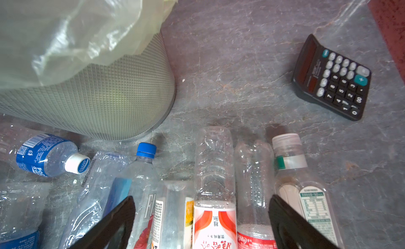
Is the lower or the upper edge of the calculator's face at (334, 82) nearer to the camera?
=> lower
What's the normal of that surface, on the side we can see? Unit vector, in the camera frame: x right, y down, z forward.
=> (0.04, -0.26, -0.97)
